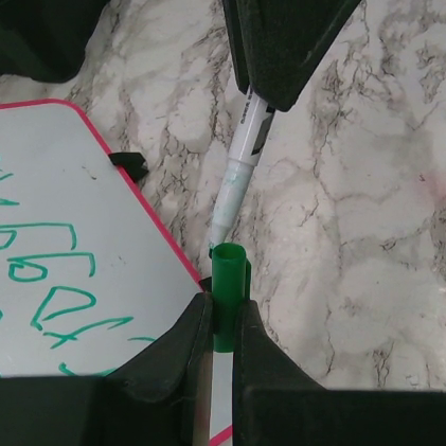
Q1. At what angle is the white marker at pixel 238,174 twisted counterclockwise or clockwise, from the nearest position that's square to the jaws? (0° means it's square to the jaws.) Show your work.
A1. Ends: upper 264,93; lower 213,250
Axis, lower to upper (right, down, forward): (0.30, -0.92, -0.26)
Fingers: (0.03, -0.71, 0.71)
Result: 21 deg clockwise.

